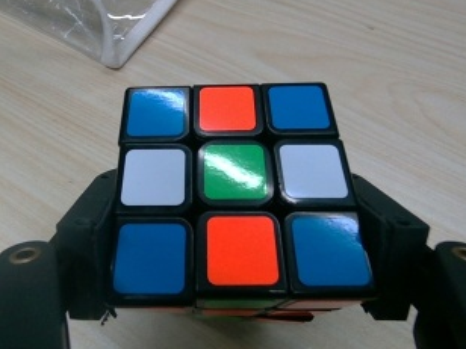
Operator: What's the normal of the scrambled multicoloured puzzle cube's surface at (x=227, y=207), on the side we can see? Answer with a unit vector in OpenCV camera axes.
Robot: (0.04, -0.43, -0.90)
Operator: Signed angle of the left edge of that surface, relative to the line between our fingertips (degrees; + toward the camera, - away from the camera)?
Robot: -4
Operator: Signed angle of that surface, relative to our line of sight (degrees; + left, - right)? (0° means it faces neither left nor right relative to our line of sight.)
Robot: -2
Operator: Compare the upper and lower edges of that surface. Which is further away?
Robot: Upper.
